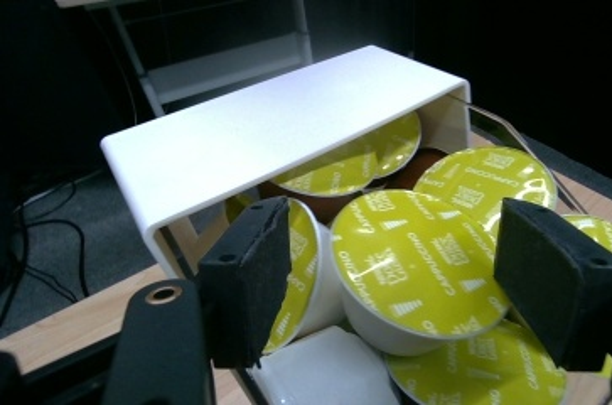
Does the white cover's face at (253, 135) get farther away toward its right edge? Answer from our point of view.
No
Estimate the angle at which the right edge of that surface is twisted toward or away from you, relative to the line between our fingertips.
Toward by 2°
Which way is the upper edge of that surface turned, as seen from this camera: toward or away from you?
Away
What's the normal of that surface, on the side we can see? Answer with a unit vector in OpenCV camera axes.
x=-0.13, y=-0.73, z=-0.67
